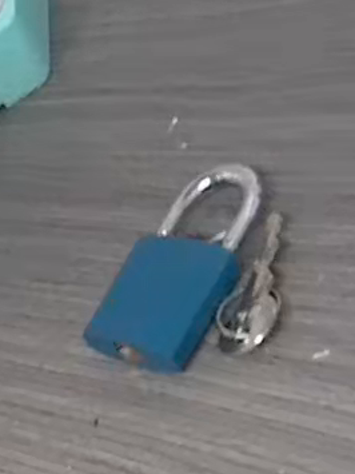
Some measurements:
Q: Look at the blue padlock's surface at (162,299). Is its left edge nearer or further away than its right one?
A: further away
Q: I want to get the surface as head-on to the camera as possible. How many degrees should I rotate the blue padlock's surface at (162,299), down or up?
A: turn it 37° down
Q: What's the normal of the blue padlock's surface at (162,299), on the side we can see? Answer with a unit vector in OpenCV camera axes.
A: [-0.38, -0.59, -0.71]
